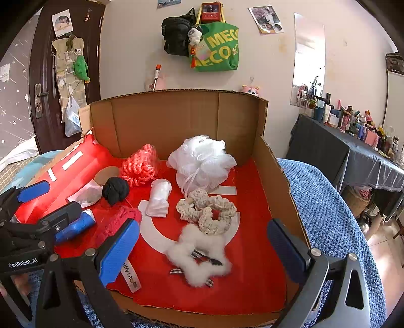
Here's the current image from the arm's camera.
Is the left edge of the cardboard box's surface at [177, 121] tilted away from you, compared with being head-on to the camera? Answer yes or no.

yes

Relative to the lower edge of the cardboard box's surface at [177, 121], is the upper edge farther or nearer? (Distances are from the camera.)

nearer

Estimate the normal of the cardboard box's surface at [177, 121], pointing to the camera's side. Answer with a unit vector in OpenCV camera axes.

(-0.12, 0.48, -0.87)

